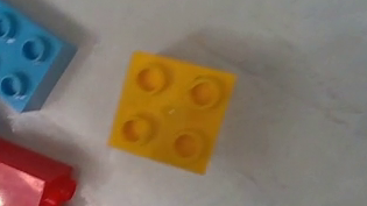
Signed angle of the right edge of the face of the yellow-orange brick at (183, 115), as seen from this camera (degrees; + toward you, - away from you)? 2
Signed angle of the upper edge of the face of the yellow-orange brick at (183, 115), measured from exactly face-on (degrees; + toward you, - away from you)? 2
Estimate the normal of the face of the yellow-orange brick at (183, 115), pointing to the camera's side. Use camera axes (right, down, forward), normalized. x=-0.04, y=0.01, z=-1.00
